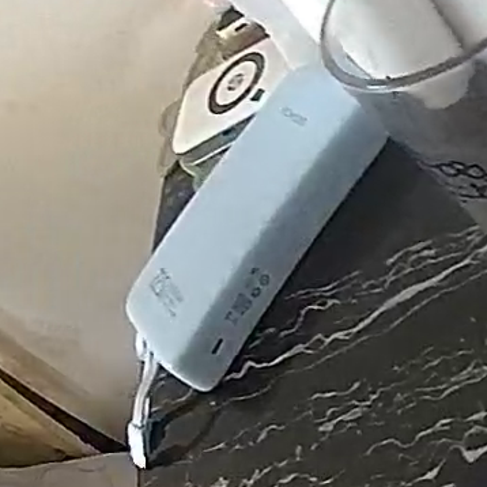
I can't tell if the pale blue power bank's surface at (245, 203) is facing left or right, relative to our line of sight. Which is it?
Left.
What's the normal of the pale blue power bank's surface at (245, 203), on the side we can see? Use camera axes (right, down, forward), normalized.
[-0.63, -0.50, -0.60]
